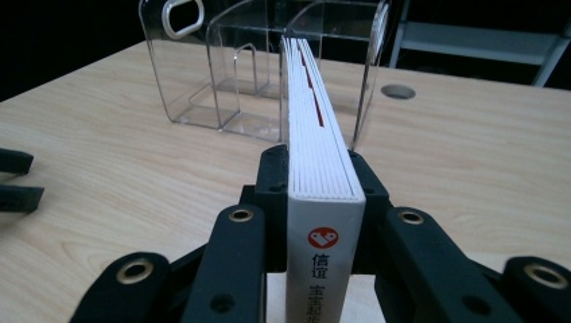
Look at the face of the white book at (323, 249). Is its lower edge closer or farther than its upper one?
farther

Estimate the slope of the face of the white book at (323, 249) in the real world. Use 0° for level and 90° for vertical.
78 degrees

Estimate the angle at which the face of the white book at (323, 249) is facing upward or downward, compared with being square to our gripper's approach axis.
10 degrees down

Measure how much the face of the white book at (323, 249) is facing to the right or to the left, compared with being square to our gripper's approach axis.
1 degree left

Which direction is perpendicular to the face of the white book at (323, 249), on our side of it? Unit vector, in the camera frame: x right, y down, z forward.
x=-0.01, y=0.47, z=-0.88

